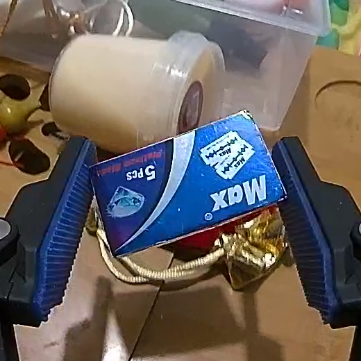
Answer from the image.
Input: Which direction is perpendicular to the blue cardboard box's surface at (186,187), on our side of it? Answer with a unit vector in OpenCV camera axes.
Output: [-0.13, -0.20, -0.97]
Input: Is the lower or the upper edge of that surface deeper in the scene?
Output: upper
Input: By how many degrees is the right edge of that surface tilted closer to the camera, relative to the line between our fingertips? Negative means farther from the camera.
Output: 8
